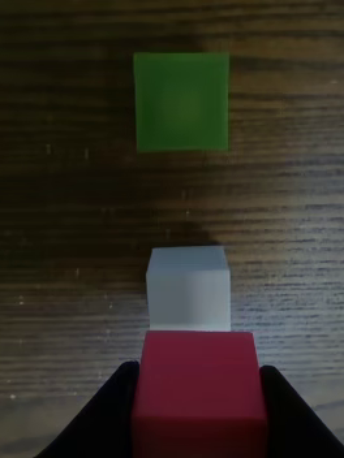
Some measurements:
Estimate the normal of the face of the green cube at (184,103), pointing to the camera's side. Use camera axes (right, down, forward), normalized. x=-0.03, y=0.25, z=-0.97
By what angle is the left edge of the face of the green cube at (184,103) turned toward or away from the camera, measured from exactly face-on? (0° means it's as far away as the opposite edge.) 0 degrees.
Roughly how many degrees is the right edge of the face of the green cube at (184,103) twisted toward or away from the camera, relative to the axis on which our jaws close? Away by 5 degrees.
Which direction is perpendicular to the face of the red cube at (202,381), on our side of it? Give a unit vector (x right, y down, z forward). x=-0.01, y=-0.89, z=-0.46
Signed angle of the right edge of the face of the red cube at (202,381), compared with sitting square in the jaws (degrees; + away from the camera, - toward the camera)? 2
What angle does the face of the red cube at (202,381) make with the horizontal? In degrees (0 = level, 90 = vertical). 76 degrees.
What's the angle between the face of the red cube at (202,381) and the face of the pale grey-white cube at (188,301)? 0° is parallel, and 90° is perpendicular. 69 degrees.
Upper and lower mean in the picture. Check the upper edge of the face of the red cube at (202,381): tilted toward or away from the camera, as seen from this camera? Away.
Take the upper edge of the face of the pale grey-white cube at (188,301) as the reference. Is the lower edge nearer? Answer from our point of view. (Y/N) N
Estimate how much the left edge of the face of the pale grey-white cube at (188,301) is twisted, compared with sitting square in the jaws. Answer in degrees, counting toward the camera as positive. 6
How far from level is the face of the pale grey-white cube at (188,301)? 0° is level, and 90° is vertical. 8 degrees.
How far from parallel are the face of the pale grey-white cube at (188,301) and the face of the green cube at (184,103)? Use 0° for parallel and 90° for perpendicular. 8 degrees.
